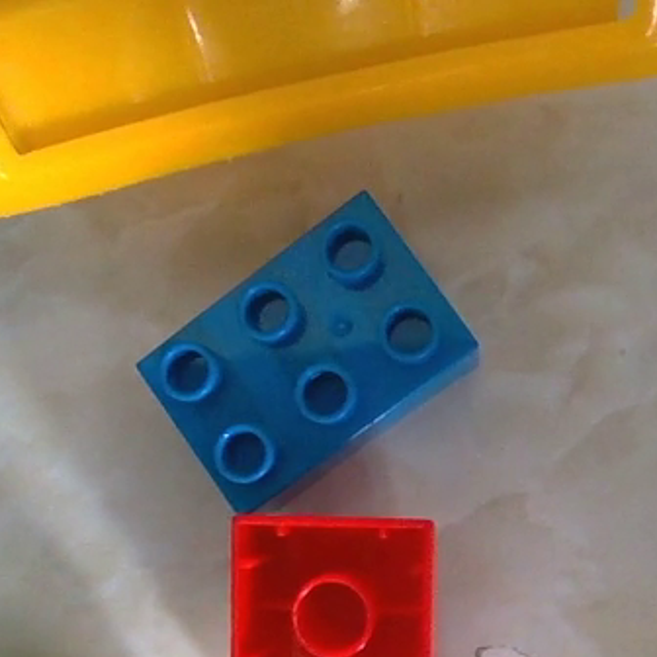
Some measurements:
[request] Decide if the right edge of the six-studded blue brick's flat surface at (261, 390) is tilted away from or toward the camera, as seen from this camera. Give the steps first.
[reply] Normal (right, down, forward): [-0.20, -0.20, -0.96]
Result: toward
